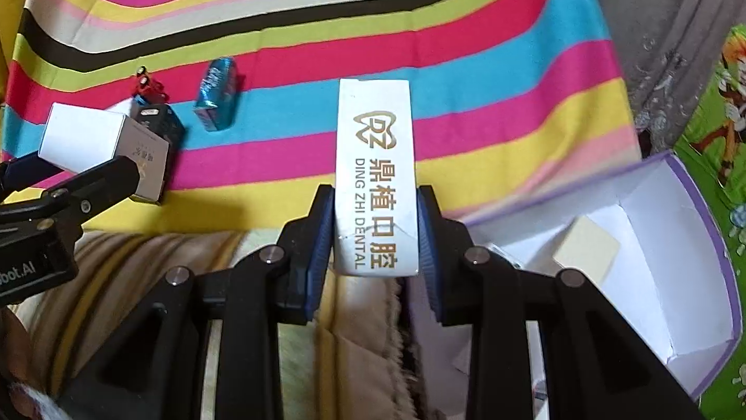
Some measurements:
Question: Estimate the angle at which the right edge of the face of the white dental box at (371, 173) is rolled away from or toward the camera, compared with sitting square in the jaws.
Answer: away by 1°

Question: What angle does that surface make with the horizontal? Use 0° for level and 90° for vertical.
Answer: 15°

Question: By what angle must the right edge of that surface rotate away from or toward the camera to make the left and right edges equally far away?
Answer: turn it toward the camera by 1°

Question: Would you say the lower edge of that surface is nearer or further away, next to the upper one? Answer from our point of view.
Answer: nearer

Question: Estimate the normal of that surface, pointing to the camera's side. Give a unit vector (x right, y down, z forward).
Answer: (0.02, -0.15, -0.99)

